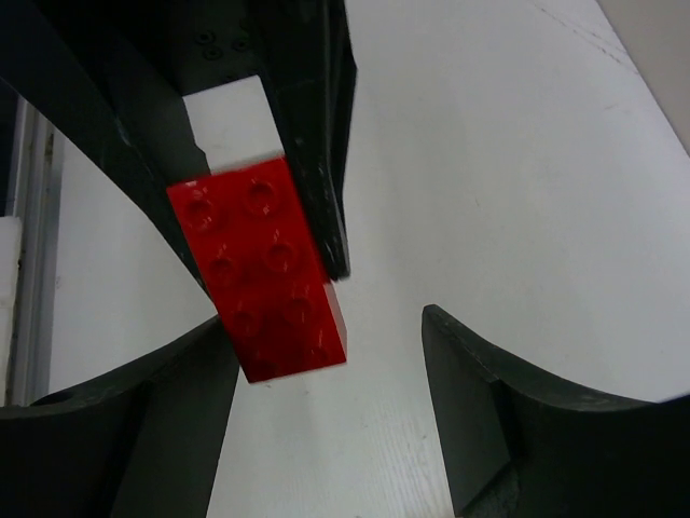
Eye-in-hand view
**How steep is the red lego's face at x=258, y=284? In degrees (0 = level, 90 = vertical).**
41 degrees

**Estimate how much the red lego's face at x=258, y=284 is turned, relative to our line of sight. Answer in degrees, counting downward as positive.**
22

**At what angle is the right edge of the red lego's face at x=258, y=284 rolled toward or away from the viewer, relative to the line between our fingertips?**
1 degree away from the viewer

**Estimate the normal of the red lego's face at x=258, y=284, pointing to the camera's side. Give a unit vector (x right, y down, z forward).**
(0.02, 0.31, -0.95)

